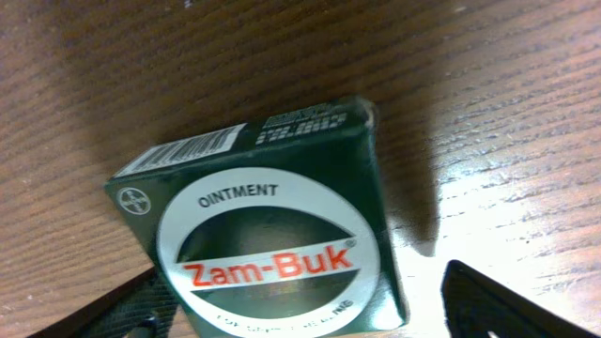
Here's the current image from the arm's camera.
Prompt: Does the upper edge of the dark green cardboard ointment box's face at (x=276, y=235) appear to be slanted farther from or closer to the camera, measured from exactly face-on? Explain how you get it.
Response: Normal (right, down, forward): [-0.13, 0.37, -0.92]
Result: closer

